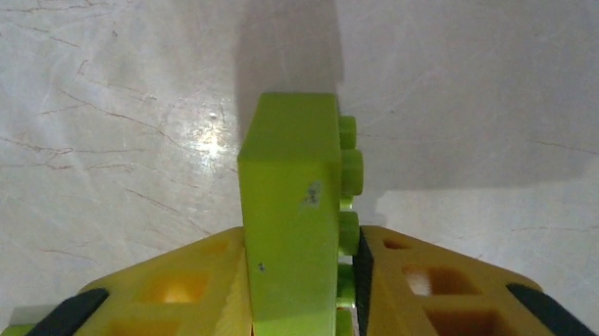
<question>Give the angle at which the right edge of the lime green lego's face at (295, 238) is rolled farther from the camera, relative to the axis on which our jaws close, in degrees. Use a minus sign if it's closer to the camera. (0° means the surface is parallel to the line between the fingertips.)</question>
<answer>-2</answer>
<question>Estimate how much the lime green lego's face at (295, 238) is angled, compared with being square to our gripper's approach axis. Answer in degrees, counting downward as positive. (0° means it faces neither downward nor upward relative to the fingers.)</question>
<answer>-6</answer>
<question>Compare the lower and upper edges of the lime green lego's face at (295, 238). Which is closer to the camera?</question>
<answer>upper</answer>
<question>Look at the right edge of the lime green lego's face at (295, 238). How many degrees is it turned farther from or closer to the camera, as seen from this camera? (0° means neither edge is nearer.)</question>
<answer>4 degrees closer</answer>
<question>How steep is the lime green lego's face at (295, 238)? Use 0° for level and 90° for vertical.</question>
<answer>3 degrees</answer>
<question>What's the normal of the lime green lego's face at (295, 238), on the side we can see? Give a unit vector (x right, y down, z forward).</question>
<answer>x=-0.04, y=0.50, z=-0.86</answer>
